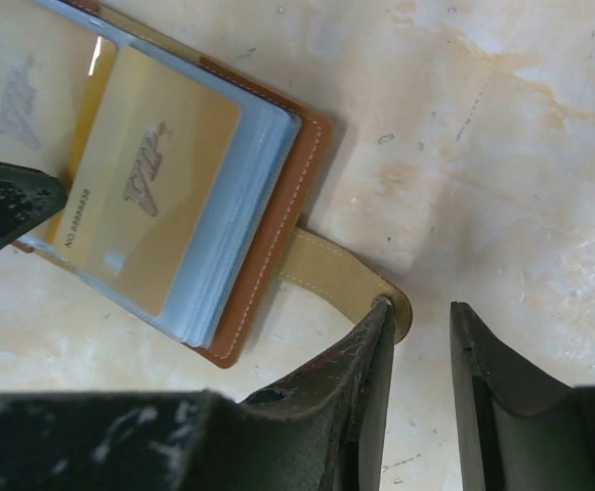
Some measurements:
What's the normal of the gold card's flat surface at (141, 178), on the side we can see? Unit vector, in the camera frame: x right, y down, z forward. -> x=-0.47, y=0.11, z=-0.88
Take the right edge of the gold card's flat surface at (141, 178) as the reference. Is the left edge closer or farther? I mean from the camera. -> farther
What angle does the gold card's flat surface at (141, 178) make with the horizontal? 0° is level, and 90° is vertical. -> 4°
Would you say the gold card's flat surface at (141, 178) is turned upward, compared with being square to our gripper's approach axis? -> yes
